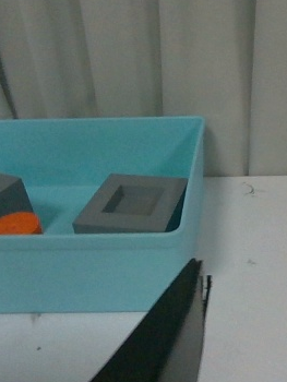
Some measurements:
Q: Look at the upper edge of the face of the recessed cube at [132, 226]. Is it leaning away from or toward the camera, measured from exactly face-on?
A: away from the camera
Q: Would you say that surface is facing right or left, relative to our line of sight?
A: left
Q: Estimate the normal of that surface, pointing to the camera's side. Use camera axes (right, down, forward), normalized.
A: x=-0.13, y=-0.82, z=-0.55
